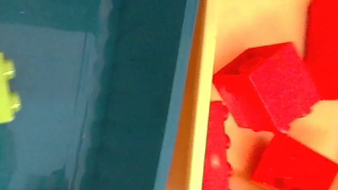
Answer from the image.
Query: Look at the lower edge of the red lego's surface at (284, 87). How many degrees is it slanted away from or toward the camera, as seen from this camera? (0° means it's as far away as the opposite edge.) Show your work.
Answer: Normal (right, down, forward): x=0.48, y=0.00, z=-0.88
Result: 0 deg
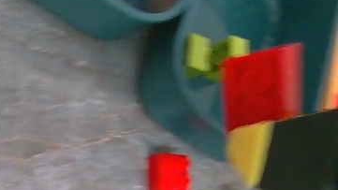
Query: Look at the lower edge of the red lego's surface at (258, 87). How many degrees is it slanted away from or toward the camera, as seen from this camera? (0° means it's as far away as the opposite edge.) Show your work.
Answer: Normal (right, down, forward): x=-0.41, y=-0.01, z=-0.91
Result: Toward the camera by 2 deg
